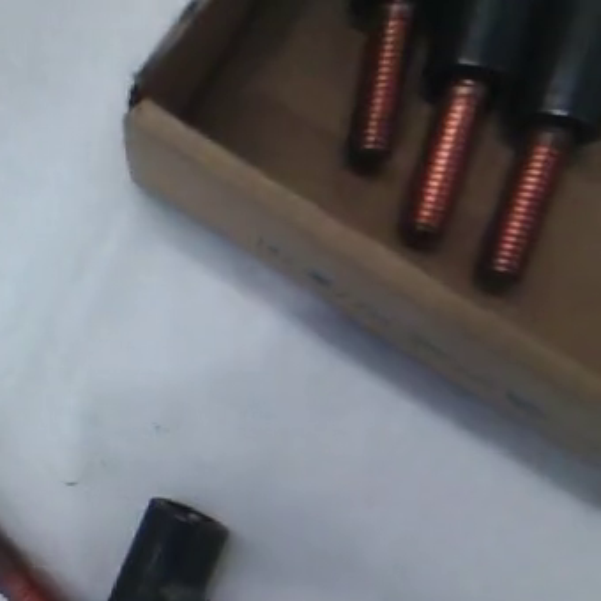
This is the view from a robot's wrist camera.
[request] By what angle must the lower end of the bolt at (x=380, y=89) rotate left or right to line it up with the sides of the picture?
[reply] turn it 12° right
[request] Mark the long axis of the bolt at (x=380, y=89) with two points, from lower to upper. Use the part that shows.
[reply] (x=363, y=174) and (x=399, y=0)
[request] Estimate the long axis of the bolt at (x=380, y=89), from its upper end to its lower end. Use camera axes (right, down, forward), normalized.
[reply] x=-0.18, y=0.98, z=-0.02
